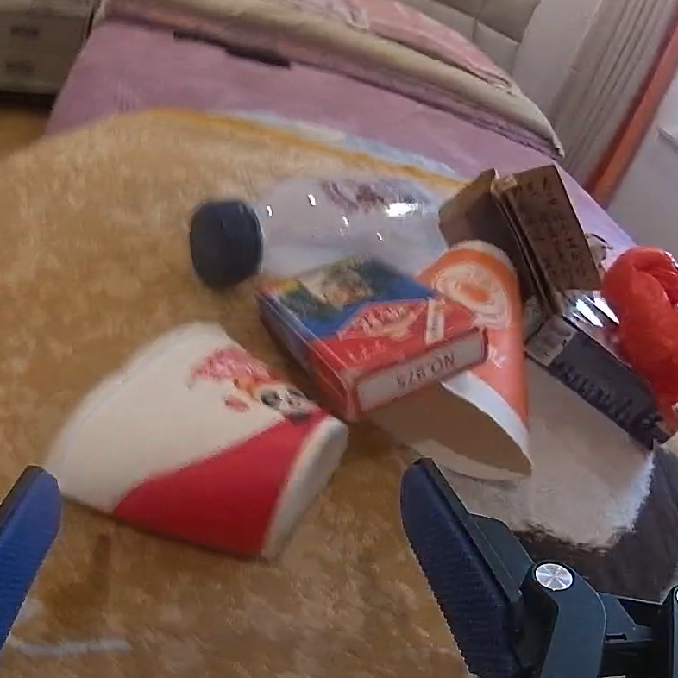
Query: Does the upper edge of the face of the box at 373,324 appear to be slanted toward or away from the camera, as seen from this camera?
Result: away
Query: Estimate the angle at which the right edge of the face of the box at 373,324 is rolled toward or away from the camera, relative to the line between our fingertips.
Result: toward by 12°
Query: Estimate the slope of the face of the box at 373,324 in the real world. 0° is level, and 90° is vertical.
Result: 30°
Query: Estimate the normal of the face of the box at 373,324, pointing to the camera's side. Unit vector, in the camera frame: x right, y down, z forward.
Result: [-0.08, -0.81, -0.58]
